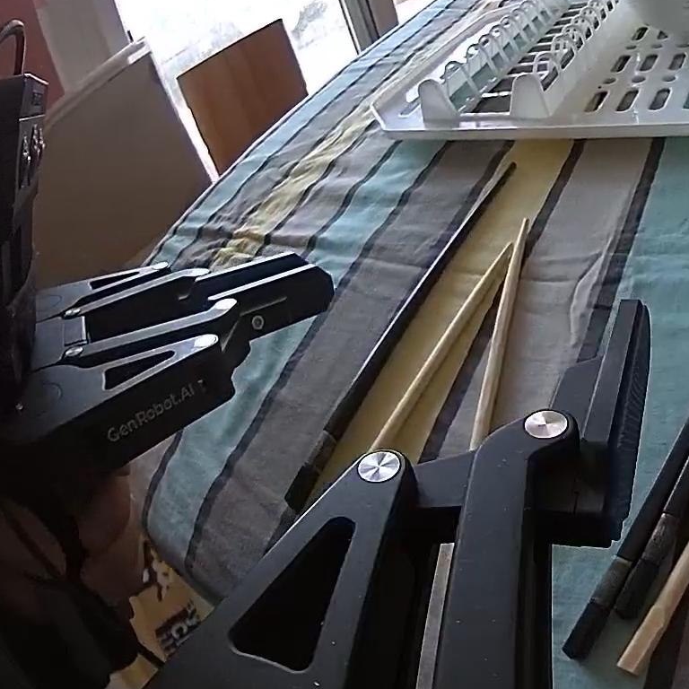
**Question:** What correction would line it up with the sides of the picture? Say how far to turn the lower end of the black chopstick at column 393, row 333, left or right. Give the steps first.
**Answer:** Ends: lower column 291, row 508; upper column 513, row 162
Result: Turn it right by 33 deg.

